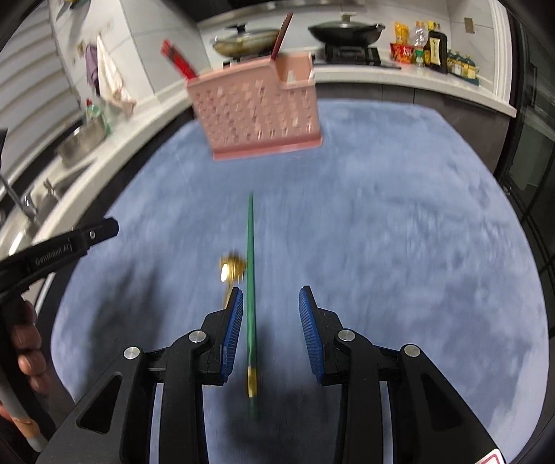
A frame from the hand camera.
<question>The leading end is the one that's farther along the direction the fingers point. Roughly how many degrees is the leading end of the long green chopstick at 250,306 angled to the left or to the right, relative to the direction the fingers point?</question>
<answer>4 degrees left</answer>
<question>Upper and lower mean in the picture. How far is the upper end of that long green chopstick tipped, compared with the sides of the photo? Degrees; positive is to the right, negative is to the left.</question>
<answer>-1</answer>
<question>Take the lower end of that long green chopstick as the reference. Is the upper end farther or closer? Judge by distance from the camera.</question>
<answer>farther</answer>
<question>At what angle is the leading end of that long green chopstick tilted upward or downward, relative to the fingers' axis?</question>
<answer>35 degrees up</answer>
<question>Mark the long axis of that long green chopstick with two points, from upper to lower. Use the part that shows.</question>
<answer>251,193 and 254,417</answer>
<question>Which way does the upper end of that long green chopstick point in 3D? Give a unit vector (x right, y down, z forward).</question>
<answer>x=-0.07, y=-0.75, z=0.66</answer>
